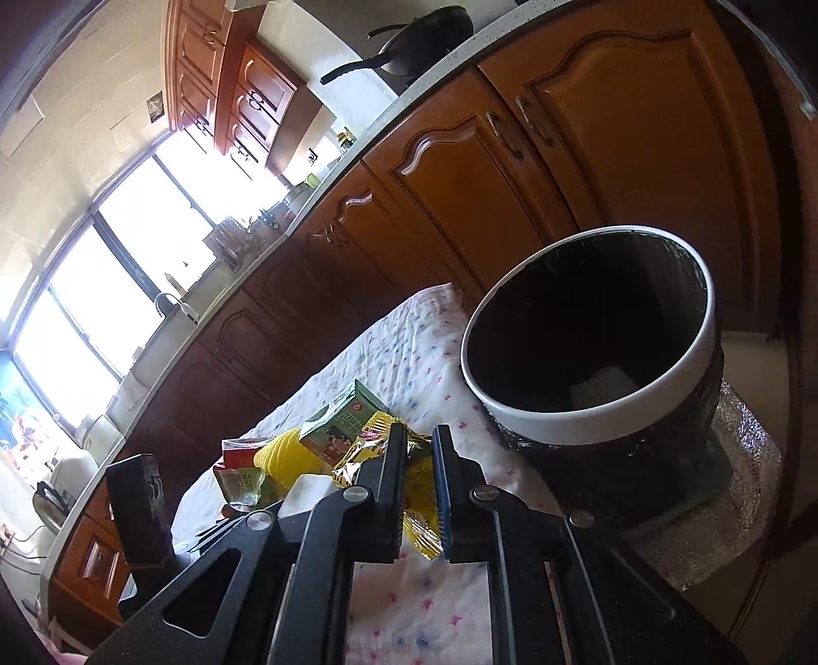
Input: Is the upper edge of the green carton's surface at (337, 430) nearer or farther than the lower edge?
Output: nearer
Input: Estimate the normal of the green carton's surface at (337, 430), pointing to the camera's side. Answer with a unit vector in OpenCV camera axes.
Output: [0.12, 0.35, -0.93]
